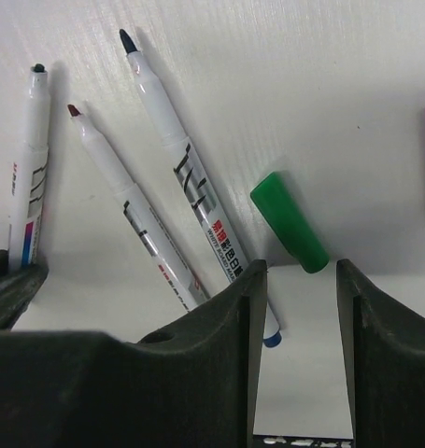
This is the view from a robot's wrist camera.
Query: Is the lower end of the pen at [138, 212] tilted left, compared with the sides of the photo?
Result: No
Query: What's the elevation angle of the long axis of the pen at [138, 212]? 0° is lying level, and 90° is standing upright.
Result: 1°
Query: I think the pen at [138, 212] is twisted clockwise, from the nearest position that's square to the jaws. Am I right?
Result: No
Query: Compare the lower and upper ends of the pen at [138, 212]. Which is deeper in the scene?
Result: The lower end
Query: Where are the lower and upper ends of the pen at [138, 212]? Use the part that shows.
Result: [198, 305] and [70, 104]
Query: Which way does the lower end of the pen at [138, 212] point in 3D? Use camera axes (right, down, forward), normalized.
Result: x=0.44, y=0.84, z=0.31
